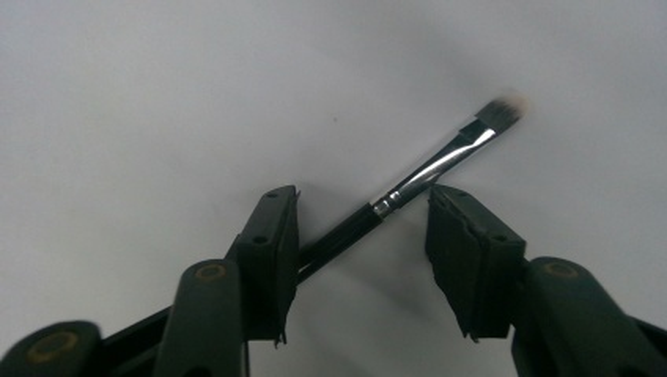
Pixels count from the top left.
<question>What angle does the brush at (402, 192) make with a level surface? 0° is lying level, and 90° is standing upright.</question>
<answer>1°.</answer>
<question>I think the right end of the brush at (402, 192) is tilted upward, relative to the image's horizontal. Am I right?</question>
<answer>Yes.</answer>
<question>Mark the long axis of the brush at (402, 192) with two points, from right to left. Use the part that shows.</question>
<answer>(524, 99) and (293, 273)</answer>
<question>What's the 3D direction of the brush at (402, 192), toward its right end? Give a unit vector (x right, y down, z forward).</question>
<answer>x=0.79, y=-0.61, z=-0.10</answer>
